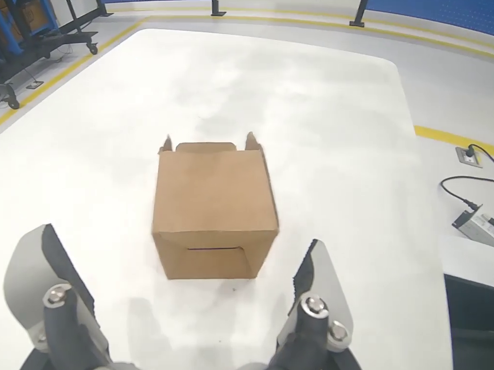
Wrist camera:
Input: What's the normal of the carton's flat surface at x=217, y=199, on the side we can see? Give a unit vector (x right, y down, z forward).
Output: (0.12, -0.70, -0.71)
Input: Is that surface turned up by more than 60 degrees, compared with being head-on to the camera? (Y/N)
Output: N
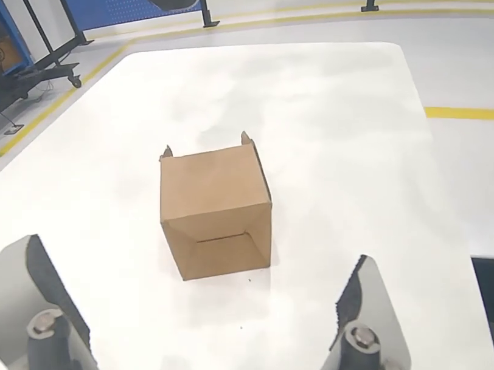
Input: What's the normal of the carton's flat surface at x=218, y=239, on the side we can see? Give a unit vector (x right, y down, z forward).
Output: (0.18, 0.62, -0.76)
